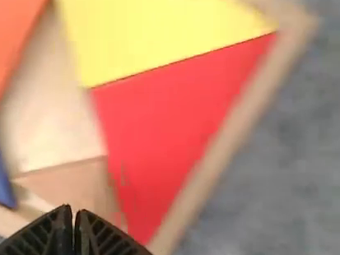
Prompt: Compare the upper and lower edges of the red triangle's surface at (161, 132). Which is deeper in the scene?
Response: lower

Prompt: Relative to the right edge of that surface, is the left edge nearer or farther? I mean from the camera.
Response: nearer

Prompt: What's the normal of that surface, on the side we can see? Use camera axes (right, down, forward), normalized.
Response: x=0.23, y=0.15, z=-0.96

